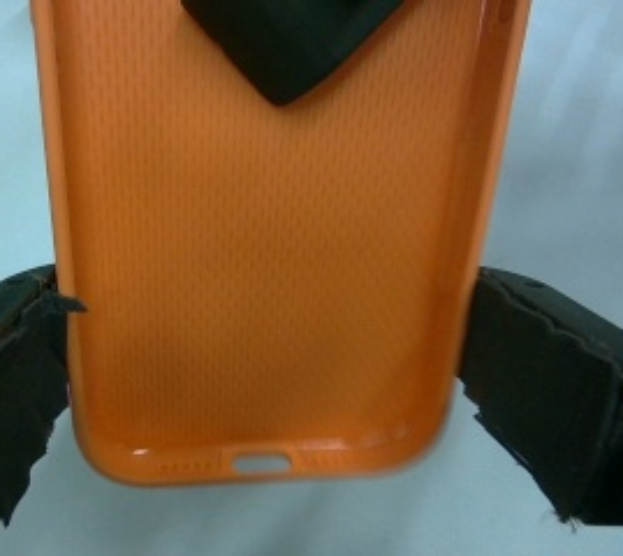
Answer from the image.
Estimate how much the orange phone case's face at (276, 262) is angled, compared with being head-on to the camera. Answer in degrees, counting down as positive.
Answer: 12
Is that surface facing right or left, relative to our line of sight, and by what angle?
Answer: 7° right
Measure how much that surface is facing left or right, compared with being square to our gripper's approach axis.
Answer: 1° right
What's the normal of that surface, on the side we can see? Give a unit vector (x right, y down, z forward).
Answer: x=0.18, y=0.24, z=-0.95
